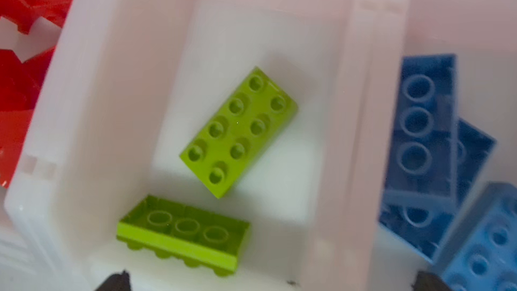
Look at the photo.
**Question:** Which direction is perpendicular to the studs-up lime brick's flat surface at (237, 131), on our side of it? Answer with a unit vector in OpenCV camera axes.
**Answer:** (-0.14, -0.09, -0.99)

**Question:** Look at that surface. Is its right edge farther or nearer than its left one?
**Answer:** nearer

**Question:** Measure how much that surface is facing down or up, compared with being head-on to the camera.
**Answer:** up by 7 degrees

